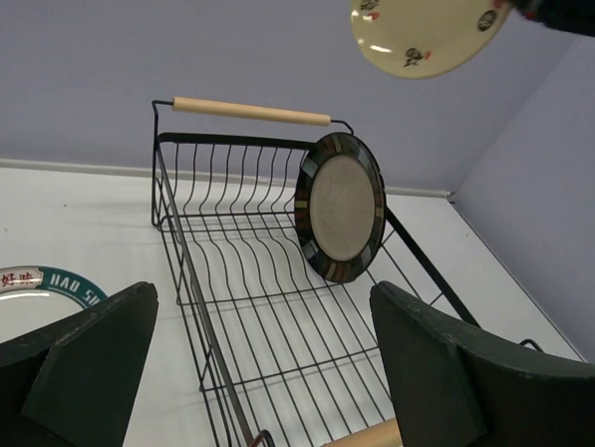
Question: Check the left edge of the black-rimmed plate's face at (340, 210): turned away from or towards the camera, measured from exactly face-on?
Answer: Away.

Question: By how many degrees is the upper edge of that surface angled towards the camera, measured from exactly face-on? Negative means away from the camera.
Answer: 1

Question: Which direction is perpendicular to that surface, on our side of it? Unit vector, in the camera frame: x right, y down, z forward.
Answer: [-0.85, 0.04, -0.52]

